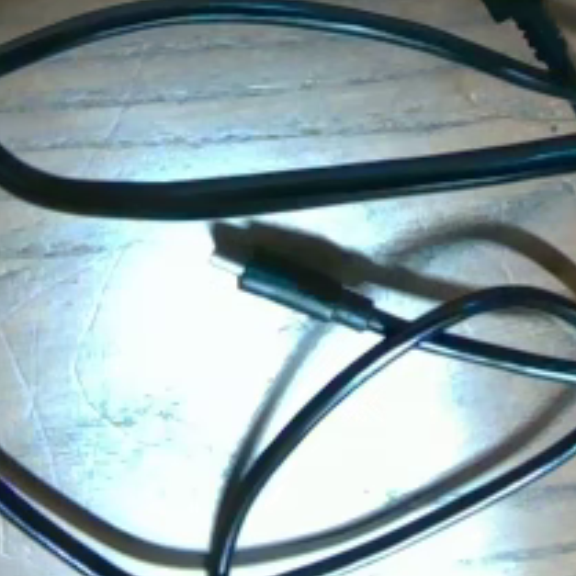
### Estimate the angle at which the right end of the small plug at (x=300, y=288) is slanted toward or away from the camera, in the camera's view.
away by 6 degrees

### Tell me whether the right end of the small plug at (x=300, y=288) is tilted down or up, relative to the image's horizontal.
down

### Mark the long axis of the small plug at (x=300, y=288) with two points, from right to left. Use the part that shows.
(x=386, y=324) and (x=214, y=252)

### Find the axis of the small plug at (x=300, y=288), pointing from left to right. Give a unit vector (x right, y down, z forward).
[0.92, 0.38, 0.09]

